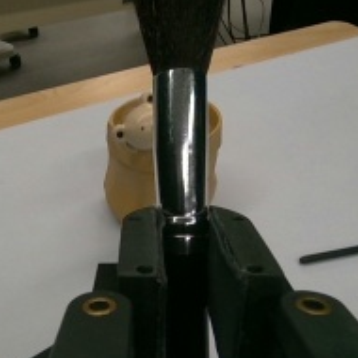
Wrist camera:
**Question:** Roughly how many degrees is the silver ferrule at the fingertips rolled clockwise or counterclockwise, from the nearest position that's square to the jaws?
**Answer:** counterclockwise by 4 deg

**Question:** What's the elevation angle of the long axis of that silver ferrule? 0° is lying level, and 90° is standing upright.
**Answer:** 47 deg

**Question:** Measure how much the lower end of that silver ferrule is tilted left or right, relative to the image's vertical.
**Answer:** right by 3 deg

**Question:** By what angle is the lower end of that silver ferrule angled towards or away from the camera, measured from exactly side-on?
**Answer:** towards by 6 deg

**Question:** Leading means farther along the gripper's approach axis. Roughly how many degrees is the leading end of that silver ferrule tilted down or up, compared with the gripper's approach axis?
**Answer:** up by 75 deg

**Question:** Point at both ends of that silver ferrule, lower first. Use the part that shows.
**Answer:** (187, 251) and (177, 68)

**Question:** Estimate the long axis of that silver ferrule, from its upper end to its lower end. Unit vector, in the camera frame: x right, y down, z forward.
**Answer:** [0.06, 1.00, -0.05]

